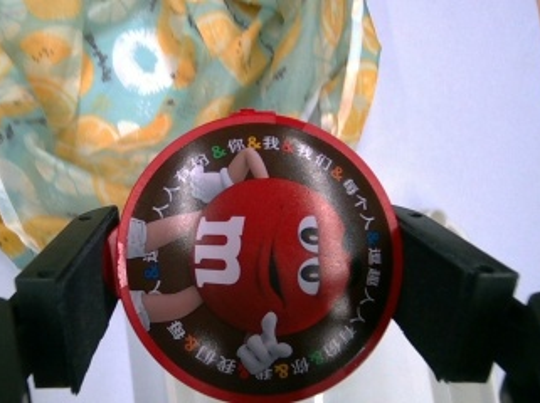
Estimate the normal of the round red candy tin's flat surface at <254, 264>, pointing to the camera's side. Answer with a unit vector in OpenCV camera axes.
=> x=0.17, y=0.02, z=-0.99
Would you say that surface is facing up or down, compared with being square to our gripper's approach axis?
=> Up
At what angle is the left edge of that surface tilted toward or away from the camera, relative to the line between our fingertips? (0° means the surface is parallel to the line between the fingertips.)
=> Toward by 1 degree
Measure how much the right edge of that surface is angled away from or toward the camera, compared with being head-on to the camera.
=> Away by 8 degrees
